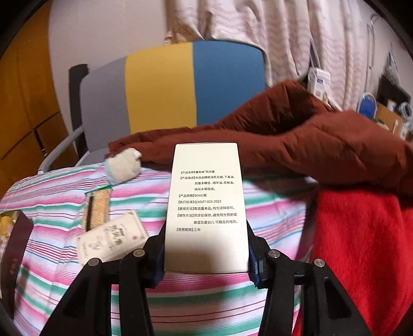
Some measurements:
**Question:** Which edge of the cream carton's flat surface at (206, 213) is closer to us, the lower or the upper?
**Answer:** Lower.

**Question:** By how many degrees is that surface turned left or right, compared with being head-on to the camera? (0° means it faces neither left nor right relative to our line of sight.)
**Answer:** 2 deg left.

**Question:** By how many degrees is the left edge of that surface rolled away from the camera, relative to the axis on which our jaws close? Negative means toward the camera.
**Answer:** 2

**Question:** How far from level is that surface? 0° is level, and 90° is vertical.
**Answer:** 17 deg.

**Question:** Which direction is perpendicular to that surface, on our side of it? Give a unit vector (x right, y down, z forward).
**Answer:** x=-0.03, y=-0.58, z=-0.82

